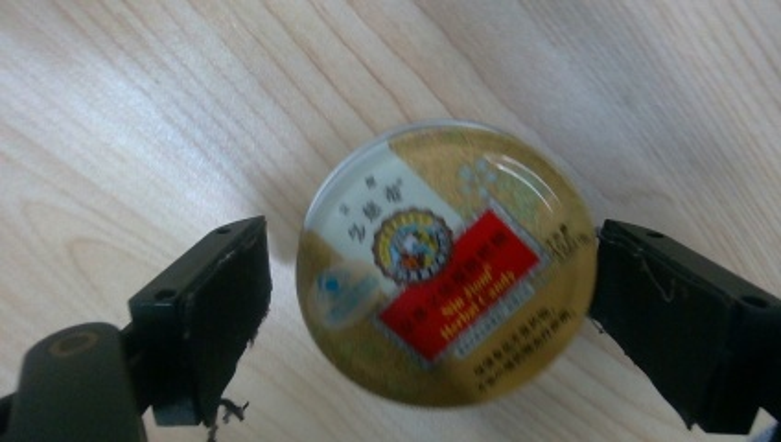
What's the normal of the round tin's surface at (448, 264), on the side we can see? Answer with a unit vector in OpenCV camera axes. x=0.03, y=0.26, z=-0.96
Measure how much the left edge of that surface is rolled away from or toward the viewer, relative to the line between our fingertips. toward by 2°
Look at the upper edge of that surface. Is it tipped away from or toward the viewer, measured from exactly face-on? toward
